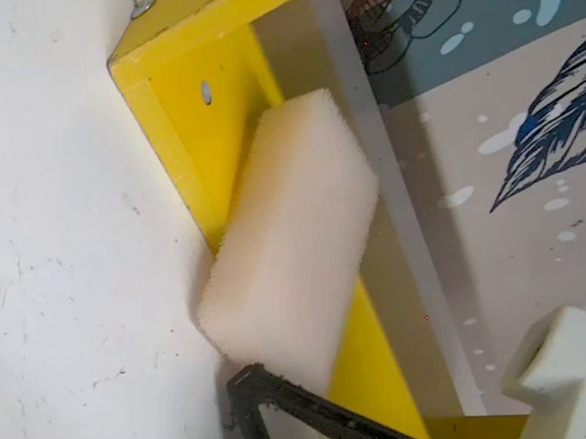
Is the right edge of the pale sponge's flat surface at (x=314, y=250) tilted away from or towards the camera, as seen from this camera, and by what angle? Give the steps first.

Normal (right, down, forward): [0.85, -0.18, -0.49]
Result: Away by 62 degrees.

